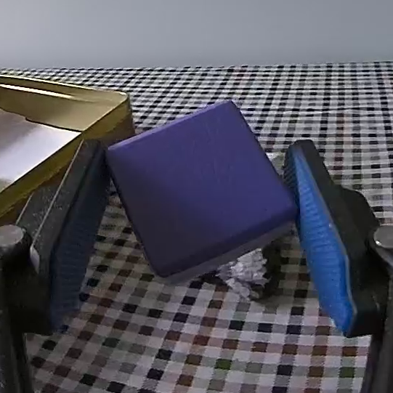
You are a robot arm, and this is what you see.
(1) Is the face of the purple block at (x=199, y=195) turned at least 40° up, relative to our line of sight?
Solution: no
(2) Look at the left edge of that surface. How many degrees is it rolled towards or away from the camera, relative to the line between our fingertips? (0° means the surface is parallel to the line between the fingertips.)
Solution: 4° away from the camera
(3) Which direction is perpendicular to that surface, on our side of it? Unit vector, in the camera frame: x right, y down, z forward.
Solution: x=-0.07, y=-0.30, z=-0.95
